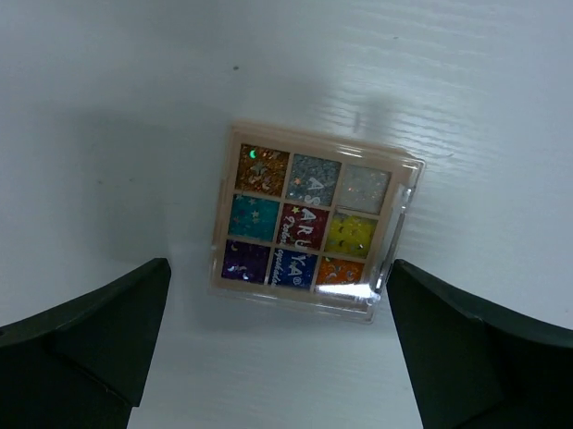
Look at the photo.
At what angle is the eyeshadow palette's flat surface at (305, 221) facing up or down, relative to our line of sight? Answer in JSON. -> {"direction": "down", "degrees": 21}
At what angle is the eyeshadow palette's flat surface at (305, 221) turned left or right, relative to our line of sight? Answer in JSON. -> {"direction": "right", "degrees": 5}
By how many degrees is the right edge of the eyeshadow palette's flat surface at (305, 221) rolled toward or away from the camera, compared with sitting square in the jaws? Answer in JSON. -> {"direction": "away", "degrees": 1}
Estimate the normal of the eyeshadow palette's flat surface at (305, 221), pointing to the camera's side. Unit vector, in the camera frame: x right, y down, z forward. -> [0.03, 0.35, -0.94]
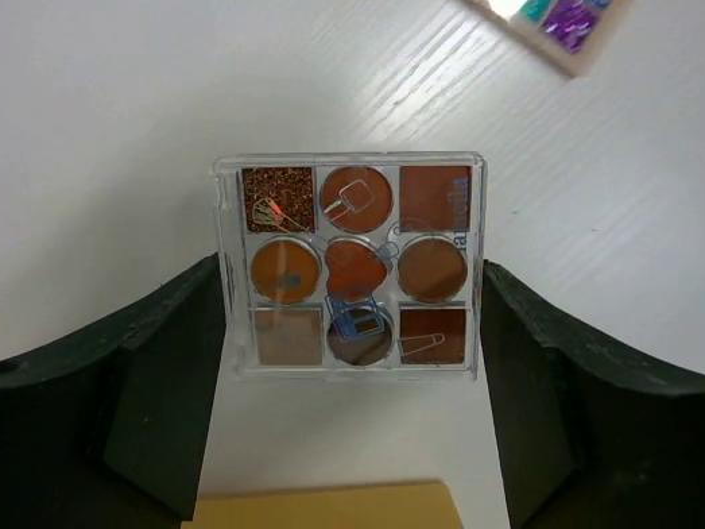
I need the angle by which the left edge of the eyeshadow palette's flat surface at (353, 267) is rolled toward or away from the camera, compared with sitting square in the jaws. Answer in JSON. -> {"direction": "away", "degrees": 1}
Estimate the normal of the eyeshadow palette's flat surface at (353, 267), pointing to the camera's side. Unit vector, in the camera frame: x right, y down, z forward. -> [-0.06, 0.34, -0.94]
